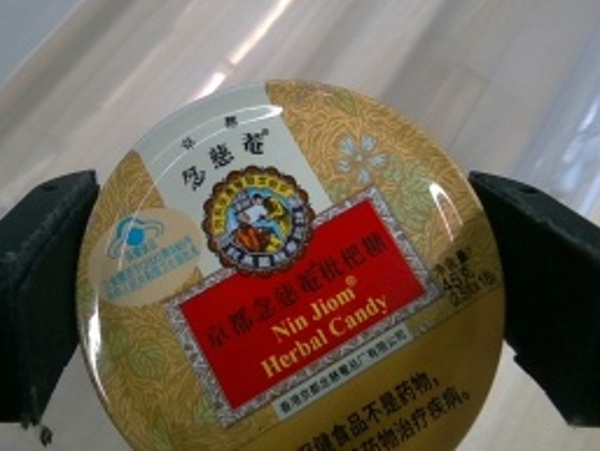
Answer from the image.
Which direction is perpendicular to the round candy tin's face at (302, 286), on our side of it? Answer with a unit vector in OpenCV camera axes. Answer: [0.16, -0.04, -0.99]
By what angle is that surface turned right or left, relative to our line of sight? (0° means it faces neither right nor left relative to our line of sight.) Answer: Right by 10°
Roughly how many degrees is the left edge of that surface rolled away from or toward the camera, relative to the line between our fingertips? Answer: Toward by 2°
